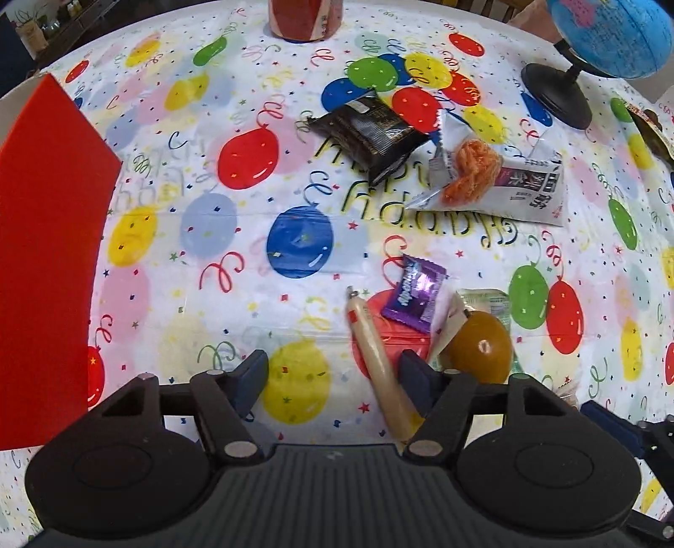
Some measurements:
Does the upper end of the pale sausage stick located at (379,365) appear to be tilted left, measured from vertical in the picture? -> yes
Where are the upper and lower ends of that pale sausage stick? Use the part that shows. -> (348,287) and (408,441)
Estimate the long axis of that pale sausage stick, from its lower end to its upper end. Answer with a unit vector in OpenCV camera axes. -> (-0.36, -0.90, 0.24)
